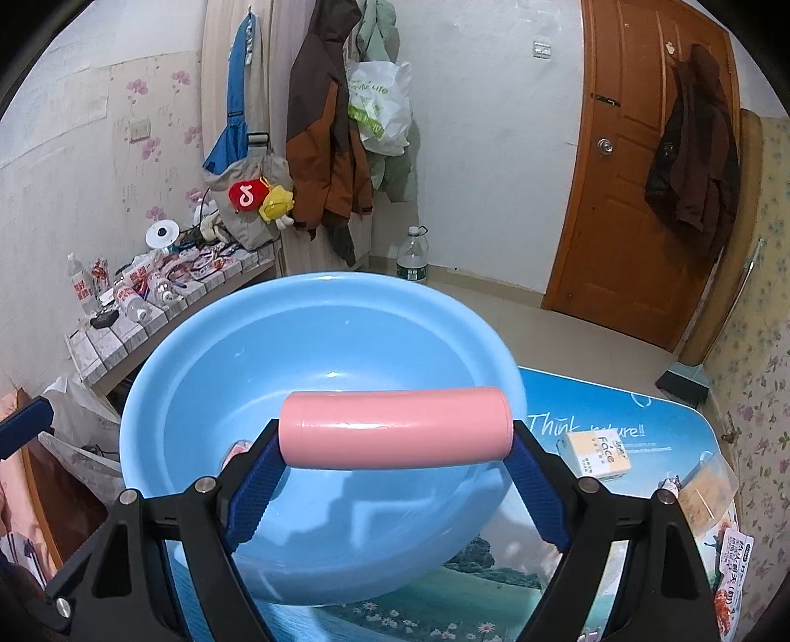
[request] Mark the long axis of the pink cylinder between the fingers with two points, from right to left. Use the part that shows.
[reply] <512, 421> and <279, 432>
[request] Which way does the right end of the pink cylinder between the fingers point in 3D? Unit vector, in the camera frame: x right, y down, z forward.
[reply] (1.00, -0.04, 0.02)
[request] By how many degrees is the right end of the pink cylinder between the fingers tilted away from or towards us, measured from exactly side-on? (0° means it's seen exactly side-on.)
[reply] 0°
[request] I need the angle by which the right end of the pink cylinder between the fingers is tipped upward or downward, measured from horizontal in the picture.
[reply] 2° upward
